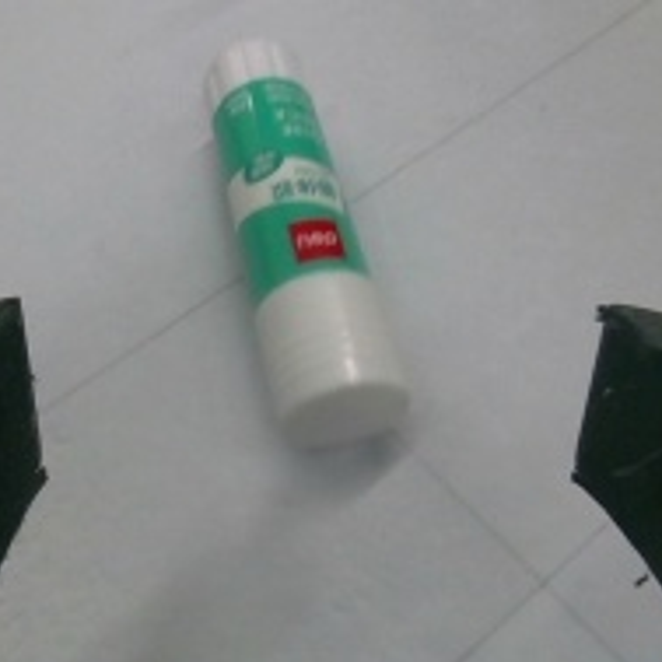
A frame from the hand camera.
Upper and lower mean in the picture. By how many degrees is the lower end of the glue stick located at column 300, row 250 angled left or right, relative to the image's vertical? Right by 16 deg.
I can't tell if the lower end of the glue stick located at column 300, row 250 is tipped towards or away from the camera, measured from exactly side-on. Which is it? Towards the camera.
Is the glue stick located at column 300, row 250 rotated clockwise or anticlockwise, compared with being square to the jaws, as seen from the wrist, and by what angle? Anticlockwise by 16 deg.
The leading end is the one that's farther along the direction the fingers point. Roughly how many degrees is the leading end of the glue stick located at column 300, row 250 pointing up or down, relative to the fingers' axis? Up by 46 deg.
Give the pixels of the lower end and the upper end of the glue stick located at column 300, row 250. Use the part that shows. column 354, row 439 and column 241, row 43
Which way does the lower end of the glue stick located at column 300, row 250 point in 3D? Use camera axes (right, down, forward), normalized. (0.24, 0.82, -0.52)
